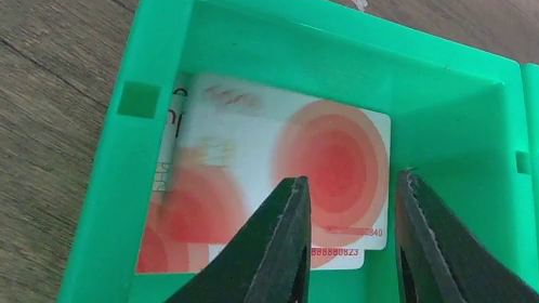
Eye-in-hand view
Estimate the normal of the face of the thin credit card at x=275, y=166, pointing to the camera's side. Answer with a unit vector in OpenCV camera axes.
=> (0.35, -0.05, -0.93)
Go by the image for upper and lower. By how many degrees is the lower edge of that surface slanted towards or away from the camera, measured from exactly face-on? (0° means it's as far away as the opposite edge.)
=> Towards by 1°.
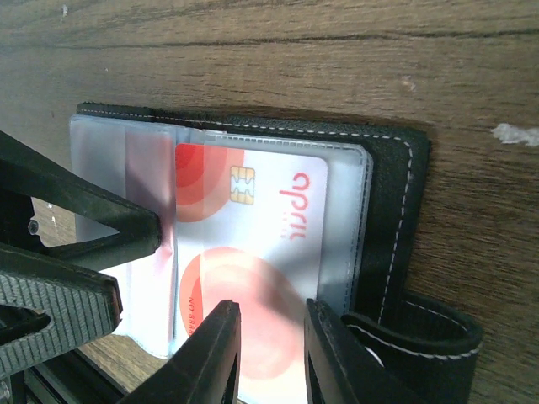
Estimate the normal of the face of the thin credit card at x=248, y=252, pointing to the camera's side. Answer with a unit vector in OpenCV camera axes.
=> (-0.54, 0.19, -0.82)
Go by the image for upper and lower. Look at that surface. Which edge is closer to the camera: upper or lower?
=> Upper.
